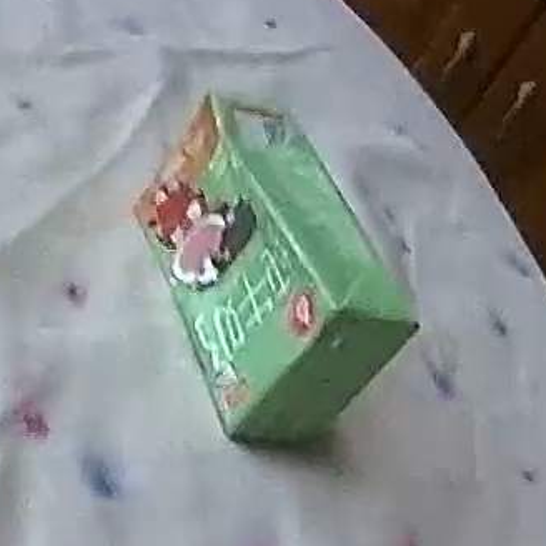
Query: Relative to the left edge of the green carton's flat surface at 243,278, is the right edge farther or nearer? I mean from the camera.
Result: Nearer
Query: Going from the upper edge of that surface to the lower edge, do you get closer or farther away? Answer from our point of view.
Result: Closer
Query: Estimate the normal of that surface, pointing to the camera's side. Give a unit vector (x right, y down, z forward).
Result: (-0.73, -0.14, -0.66)
